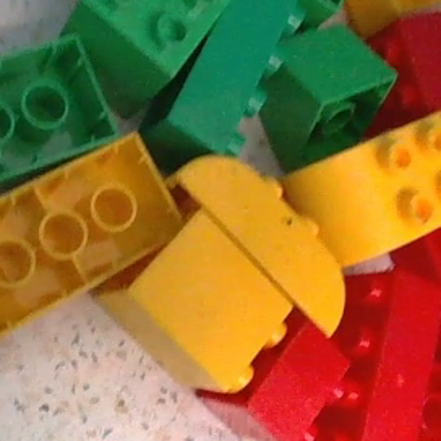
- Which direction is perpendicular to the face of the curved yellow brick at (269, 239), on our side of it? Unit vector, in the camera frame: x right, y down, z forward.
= (0.45, -0.16, -0.88)
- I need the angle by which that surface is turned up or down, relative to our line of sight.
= 9 degrees up
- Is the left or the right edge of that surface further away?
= right
